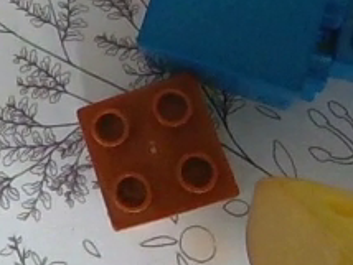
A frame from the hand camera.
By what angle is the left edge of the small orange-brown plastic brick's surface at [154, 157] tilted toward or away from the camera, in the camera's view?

Away by 5 degrees

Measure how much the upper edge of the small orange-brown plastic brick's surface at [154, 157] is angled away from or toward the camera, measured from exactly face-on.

Away by 5 degrees

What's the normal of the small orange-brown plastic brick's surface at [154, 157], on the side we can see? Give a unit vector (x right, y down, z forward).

(-0.05, -0.12, -0.99)

